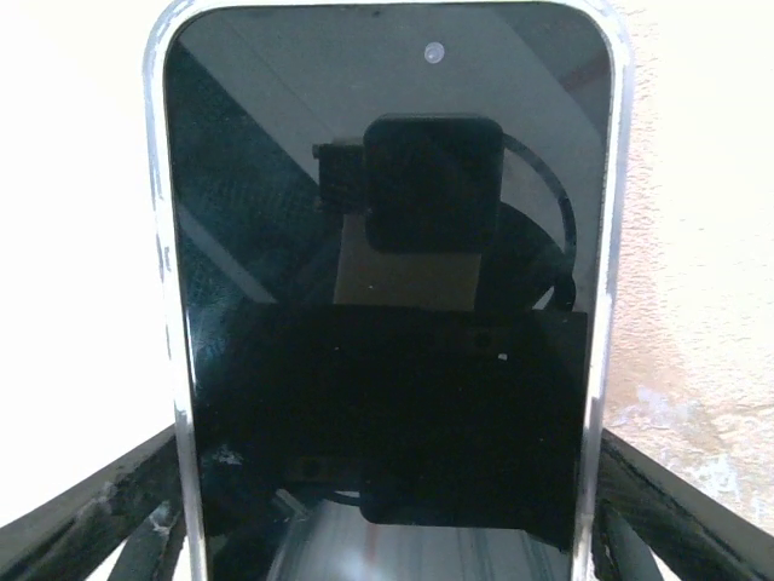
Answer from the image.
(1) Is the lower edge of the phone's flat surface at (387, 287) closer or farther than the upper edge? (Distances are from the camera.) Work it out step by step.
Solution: Normal (right, down, forward): [-0.03, 0.17, -0.98]
Result: Farther
